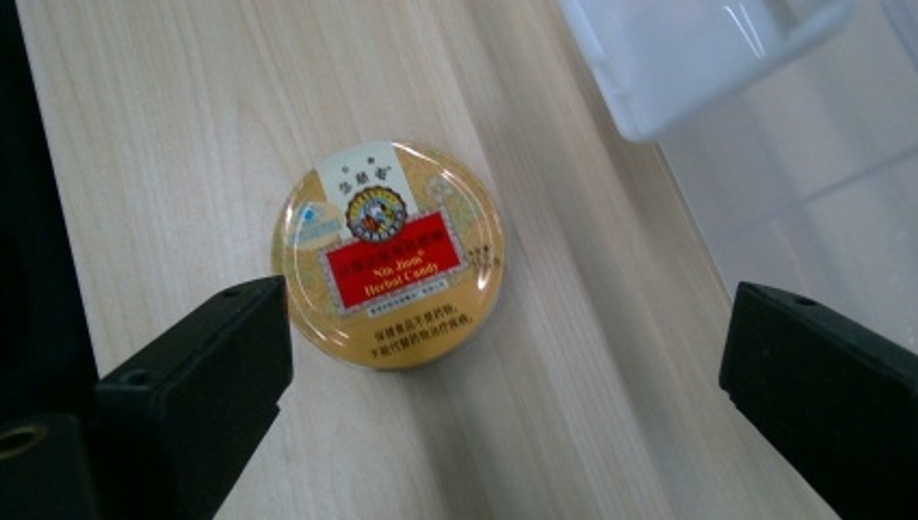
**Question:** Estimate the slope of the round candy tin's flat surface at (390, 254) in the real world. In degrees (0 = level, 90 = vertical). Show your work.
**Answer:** Normal (right, down, forward): (0.04, -0.20, -0.98)
Up: (0.03, -0.19, -0.98)
Result: 1°

